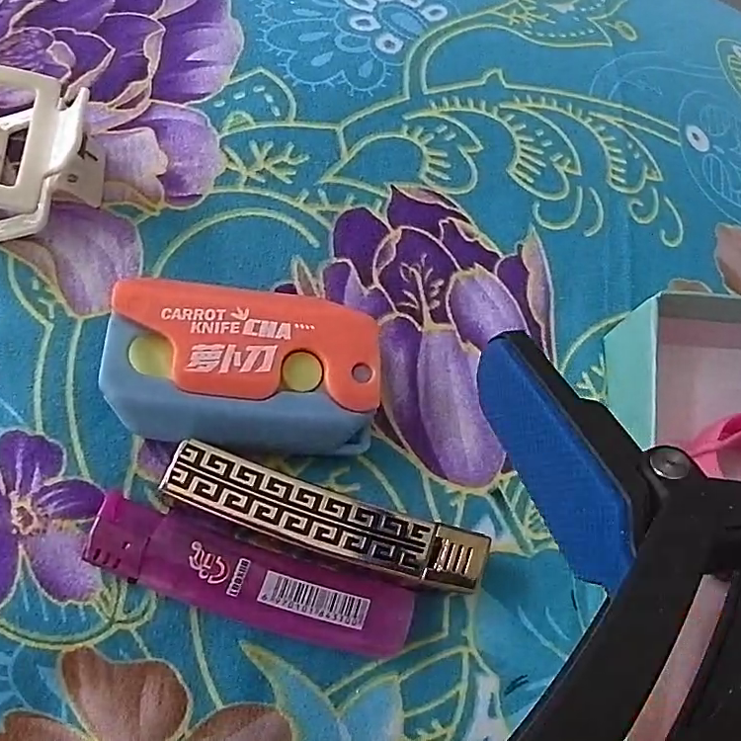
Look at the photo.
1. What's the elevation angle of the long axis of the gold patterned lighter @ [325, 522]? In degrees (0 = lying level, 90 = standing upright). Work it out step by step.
Ends: left [171, 459]; right [483, 570]
Axis, right to left (right, down, forward): [-0.92, -0.36, -0.13]
Up: [0.27, -0.29, -0.92]
Result: 1 degree.
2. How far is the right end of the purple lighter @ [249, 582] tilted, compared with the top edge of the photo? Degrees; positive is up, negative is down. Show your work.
Ends: right [412, 626]; left [93, 519]
Result: -19
